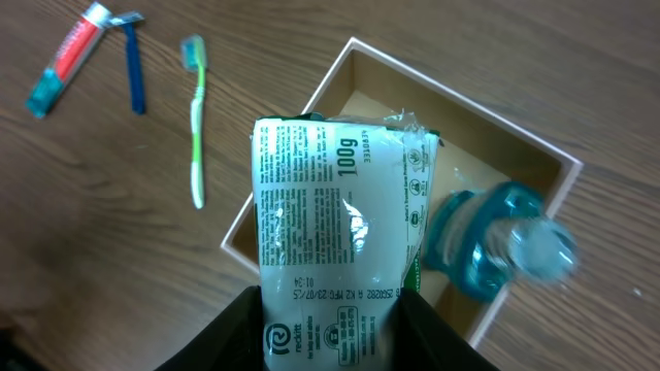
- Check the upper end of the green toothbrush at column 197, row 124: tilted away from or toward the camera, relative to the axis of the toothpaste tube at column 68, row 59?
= away
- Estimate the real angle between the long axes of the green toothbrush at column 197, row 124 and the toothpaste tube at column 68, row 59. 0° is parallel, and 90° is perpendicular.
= 39°
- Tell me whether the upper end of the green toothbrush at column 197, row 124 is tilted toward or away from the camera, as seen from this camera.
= away
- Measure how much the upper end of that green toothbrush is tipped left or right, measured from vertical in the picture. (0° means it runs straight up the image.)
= 0°
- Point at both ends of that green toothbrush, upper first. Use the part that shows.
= column 198, row 34 and column 196, row 208
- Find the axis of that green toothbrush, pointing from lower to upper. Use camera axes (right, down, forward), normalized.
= (-0.04, -0.99, 0.10)
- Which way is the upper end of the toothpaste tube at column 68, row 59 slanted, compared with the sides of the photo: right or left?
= right
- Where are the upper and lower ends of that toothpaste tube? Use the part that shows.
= column 104, row 7 and column 30, row 113
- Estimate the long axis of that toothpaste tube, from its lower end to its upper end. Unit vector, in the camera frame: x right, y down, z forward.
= (0.60, -0.80, -0.04)
